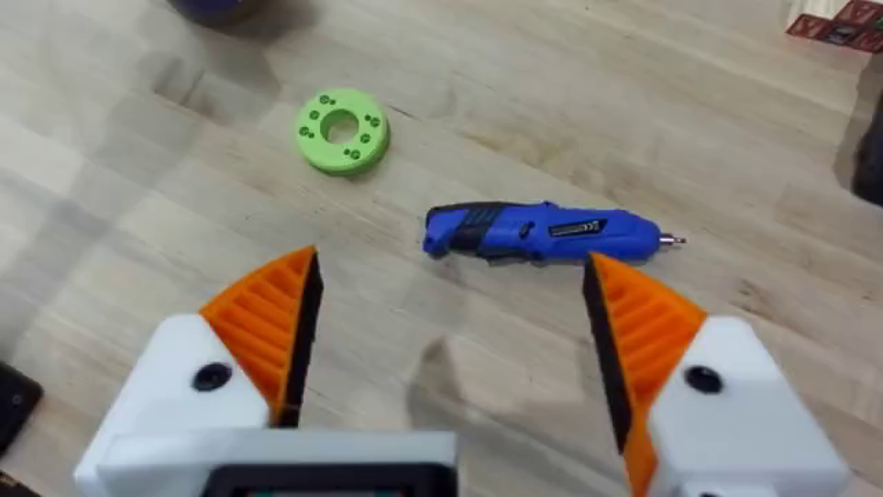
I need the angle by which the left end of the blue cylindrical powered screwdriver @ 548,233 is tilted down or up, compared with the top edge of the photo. 3° up.
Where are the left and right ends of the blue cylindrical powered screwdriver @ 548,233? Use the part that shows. 424,226 and 685,240
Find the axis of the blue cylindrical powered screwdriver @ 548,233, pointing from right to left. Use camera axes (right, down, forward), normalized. (-0.99, -0.06, 0.13)
